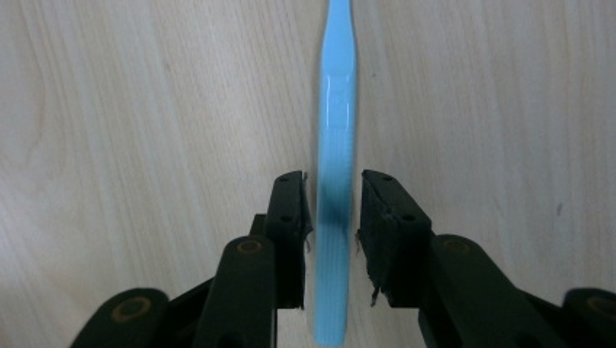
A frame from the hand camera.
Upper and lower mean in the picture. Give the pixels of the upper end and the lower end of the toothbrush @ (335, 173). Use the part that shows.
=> (338, 0) and (331, 345)
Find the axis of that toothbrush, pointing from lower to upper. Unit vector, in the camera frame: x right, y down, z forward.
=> x=0.01, y=-0.99, z=-0.12
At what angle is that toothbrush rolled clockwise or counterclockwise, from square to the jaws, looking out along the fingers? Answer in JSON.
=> {"direction": "none", "degrees": 0}
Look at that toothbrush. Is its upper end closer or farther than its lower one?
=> Closer.
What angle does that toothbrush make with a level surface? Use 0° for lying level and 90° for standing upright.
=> 1 degree.
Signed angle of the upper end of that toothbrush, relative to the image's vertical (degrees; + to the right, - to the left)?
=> 1
